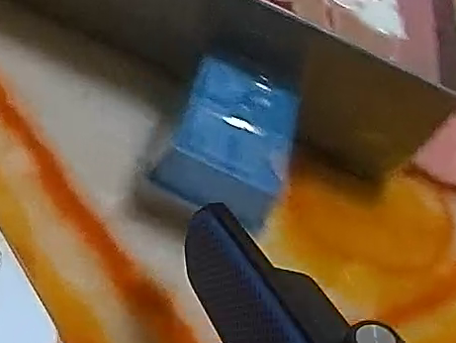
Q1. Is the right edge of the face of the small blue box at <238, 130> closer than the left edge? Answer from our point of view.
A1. No.

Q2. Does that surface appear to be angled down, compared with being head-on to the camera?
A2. No.

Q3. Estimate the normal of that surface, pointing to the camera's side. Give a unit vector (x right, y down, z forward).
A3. x=0.40, y=-0.52, z=-0.76

